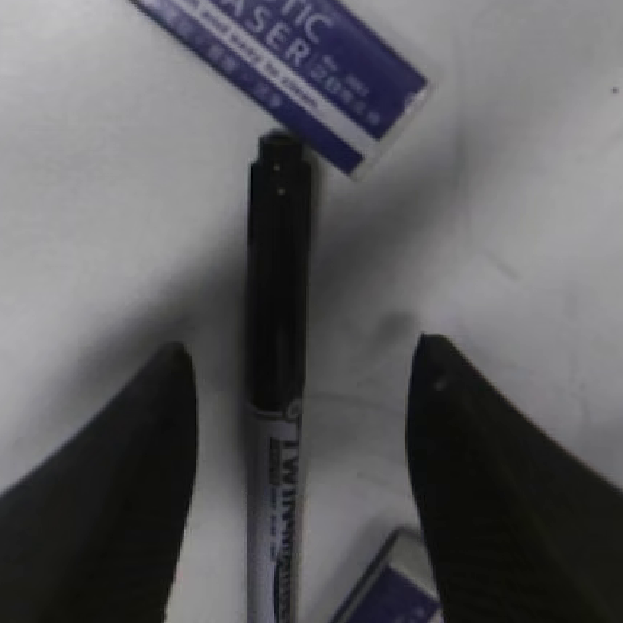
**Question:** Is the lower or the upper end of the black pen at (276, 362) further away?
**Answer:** The lower end

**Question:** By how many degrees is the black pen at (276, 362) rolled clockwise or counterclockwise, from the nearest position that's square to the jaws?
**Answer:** Clockwise by 1°

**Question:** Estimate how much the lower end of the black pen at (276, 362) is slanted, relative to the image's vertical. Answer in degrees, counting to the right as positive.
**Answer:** -1

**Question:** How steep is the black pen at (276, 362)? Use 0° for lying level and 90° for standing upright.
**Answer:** 1°

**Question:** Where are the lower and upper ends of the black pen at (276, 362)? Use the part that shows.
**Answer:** (272, 622) and (279, 132)

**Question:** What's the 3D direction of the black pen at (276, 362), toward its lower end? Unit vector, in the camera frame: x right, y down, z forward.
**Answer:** x=-0.03, y=0.89, z=0.45

